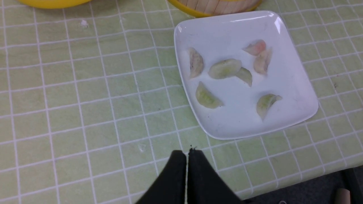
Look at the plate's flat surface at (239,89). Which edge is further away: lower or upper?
Upper
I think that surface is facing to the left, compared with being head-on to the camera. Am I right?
No
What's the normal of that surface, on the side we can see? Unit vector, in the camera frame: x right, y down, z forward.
[0.18, -0.31, -0.93]
